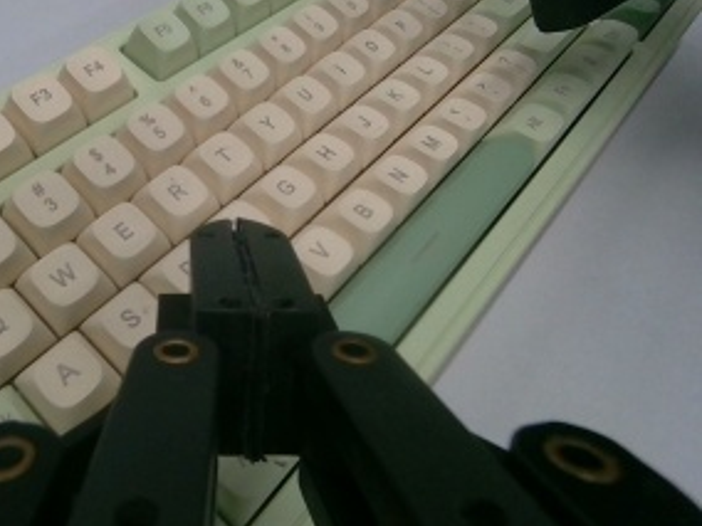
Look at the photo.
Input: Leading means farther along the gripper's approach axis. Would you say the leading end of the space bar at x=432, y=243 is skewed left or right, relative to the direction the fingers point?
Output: right
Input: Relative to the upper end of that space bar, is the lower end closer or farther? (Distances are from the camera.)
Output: closer
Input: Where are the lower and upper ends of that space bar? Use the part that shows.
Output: x=351, y=335 and x=523, y=140
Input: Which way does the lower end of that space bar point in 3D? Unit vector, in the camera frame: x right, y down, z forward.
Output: (-0.55, 0.59, -0.60)
